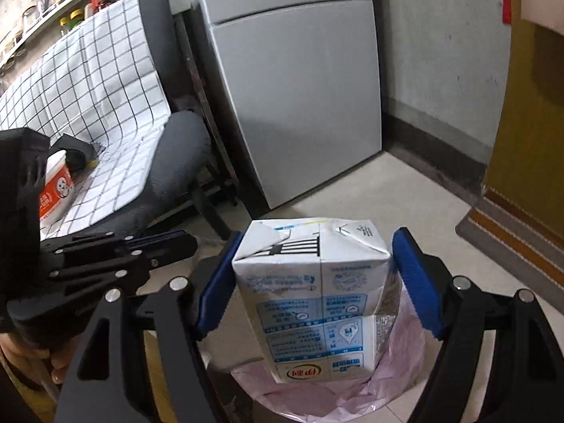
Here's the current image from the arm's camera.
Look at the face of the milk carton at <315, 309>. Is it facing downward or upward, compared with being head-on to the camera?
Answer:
downward
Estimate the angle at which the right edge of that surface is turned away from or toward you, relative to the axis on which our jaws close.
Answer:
5° away from me
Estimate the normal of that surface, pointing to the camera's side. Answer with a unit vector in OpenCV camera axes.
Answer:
x=-0.05, y=0.32, z=-0.95
